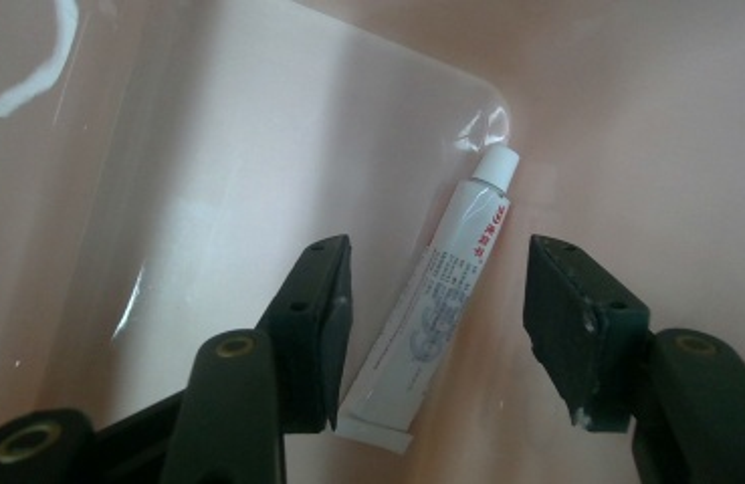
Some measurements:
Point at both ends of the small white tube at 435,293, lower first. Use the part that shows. 359,446 and 507,147
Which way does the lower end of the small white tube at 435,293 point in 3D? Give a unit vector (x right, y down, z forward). [-0.44, 0.90, 0.04]
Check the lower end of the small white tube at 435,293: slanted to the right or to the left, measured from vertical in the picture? left
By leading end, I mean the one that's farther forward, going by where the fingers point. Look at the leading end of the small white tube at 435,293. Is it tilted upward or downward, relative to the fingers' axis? up
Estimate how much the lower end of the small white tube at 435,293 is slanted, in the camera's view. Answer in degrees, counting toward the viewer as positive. -6
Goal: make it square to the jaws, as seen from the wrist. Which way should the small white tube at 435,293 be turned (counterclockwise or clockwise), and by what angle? turn it 27° CCW
